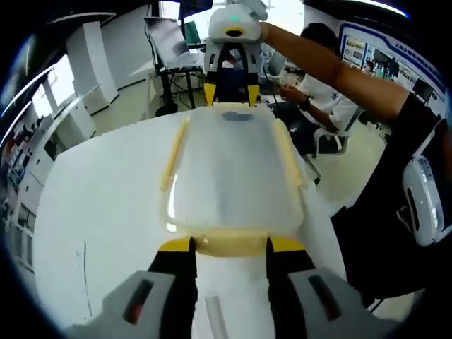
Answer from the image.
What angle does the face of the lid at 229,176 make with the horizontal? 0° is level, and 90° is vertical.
4°

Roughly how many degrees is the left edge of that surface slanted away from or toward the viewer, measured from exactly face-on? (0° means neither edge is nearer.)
Away from the viewer by 1°

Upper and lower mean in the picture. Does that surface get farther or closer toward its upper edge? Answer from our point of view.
Farther

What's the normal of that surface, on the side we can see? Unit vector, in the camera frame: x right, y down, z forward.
[-0.04, -0.55, -0.83]

